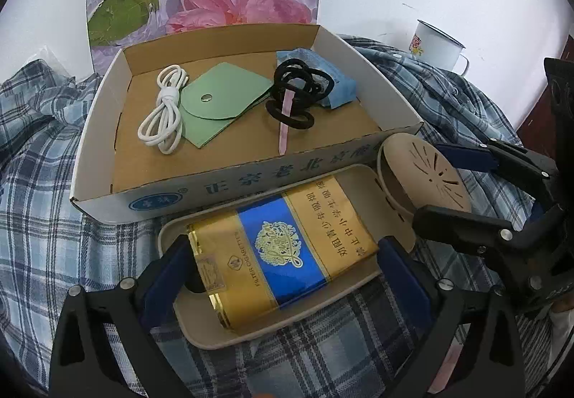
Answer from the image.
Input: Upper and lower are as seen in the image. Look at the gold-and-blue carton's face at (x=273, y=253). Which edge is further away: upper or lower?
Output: upper
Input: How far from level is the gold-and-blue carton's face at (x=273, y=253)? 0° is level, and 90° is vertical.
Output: 3°
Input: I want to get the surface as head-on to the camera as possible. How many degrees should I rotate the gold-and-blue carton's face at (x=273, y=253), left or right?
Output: turn it left by 4°
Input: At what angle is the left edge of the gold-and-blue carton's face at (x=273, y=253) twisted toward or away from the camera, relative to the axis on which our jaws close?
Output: toward by 6°
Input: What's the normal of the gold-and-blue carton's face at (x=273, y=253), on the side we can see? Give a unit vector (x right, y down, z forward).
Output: (0.12, -0.42, -0.90)
